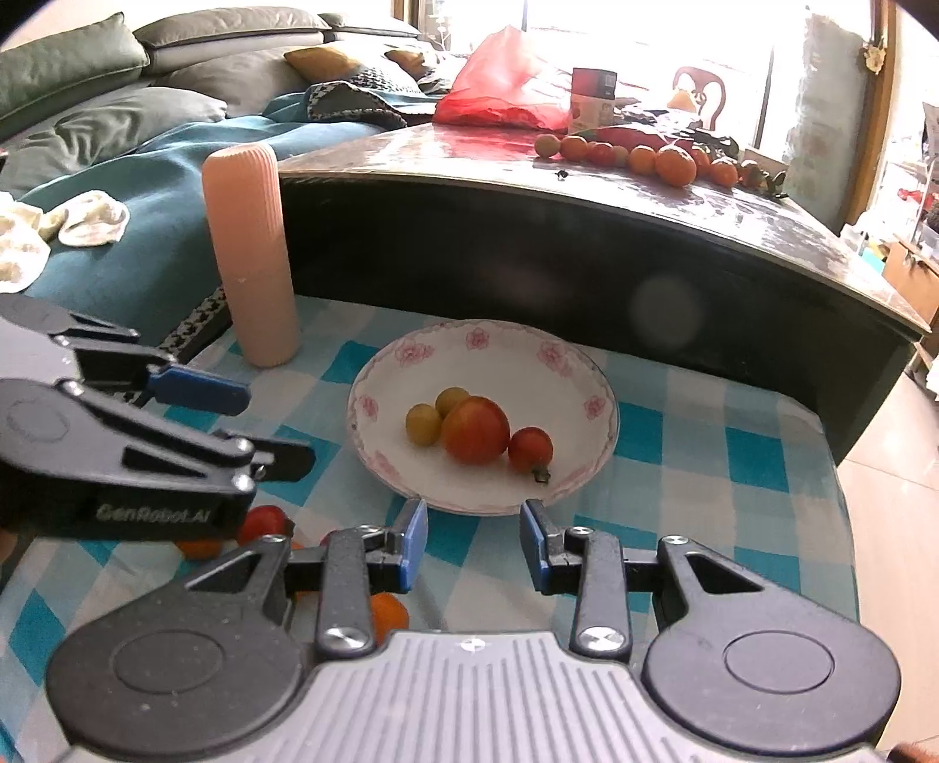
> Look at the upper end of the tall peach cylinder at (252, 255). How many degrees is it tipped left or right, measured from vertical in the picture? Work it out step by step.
Ends: upper (235, 145); lower (278, 364)
Result: Left by 11 degrees.
